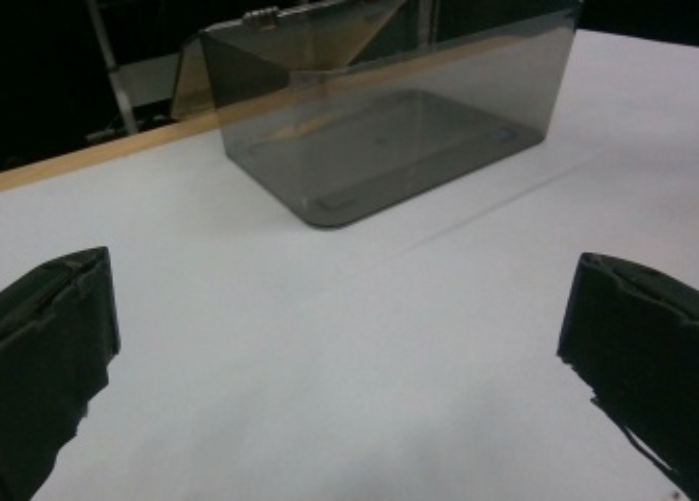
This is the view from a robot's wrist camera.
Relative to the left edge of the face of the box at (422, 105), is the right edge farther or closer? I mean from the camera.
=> Farther
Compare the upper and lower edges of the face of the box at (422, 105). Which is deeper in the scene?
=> Lower
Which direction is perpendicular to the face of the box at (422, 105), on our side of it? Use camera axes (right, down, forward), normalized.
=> x=0.57, y=0.50, z=-0.65
